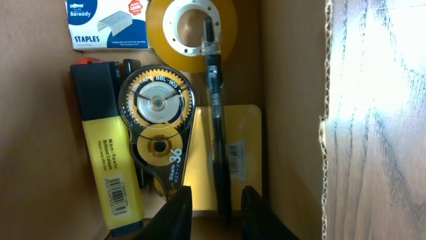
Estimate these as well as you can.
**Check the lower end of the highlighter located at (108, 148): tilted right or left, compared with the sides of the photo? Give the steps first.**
Ends: lower (129, 233); upper (88, 63)
Result: right

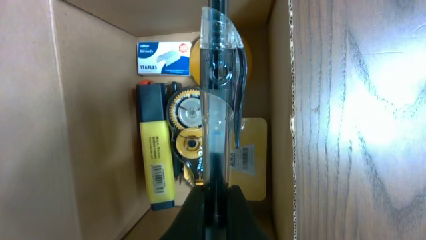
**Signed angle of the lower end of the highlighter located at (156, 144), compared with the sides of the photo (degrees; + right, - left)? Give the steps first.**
Ends: lower (162, 209); upper (149, 81)
Result: 6

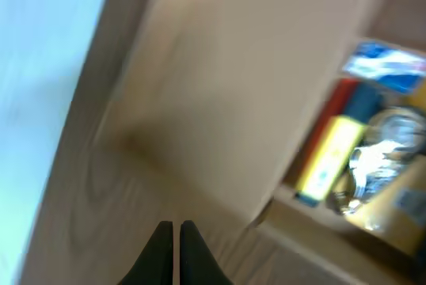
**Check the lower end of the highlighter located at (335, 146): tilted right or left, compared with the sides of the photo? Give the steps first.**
Ends: lower (301, 201); upper (373, 84)
Result: left

